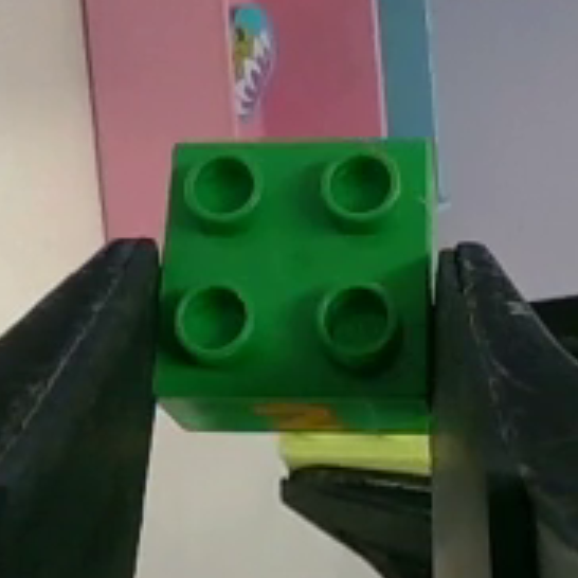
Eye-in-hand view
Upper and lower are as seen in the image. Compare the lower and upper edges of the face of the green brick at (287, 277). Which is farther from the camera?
Upper
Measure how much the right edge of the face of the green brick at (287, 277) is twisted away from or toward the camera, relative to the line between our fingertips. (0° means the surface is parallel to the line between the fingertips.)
5 degrees toward
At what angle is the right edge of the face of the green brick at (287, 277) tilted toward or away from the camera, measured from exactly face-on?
7 degrees toward
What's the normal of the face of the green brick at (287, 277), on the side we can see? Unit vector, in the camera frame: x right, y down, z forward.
x=-0.12, y=-0.25, z=-0.96
